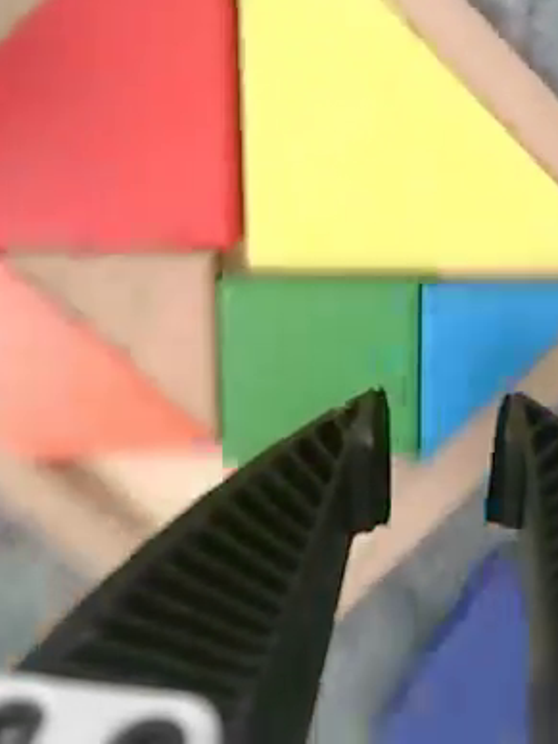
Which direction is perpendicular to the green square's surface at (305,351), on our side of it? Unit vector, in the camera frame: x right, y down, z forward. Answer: (-0.07, 0.27, -0.96)
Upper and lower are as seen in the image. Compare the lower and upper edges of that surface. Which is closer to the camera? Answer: Upper.
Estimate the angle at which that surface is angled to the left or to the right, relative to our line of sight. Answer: Left by 3 degrees.
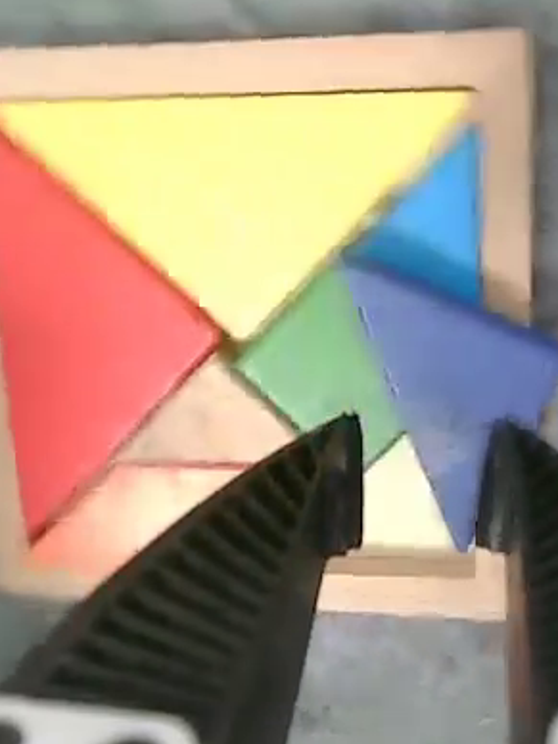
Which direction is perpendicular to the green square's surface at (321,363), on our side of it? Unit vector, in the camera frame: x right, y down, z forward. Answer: (-0.28, 0.29, -0.92)
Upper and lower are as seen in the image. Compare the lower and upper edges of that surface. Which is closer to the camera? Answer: Upper.
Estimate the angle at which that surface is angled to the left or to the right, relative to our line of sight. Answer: Left by 14 degrees.
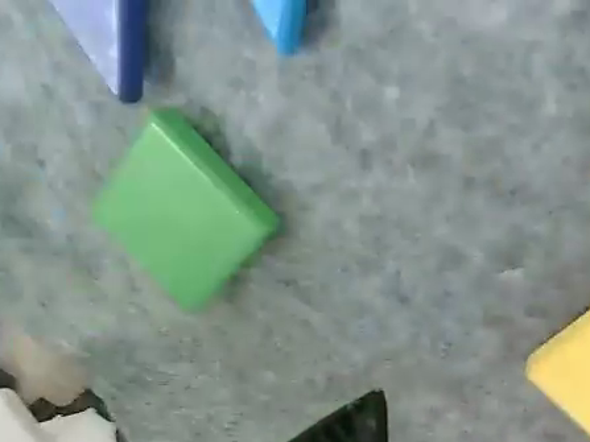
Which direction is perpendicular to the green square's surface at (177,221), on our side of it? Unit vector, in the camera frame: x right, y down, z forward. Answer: (-0.40, 0.33, -0.86)
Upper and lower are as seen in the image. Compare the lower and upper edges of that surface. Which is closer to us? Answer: Upper.
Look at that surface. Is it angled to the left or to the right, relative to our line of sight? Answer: Left.
